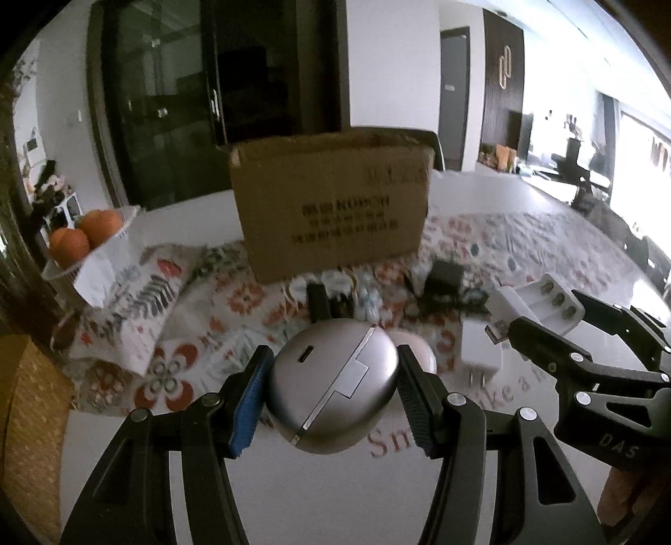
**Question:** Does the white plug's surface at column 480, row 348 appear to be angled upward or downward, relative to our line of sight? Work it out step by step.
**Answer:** Normal (right, down, forward): x=-0.03, y=-0.78, z=-0.62
Result: Upward

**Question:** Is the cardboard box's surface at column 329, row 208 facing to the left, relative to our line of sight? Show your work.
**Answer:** Normal (right, down, forward): x=0.32, y=0.59, z=-0.74
Result: No

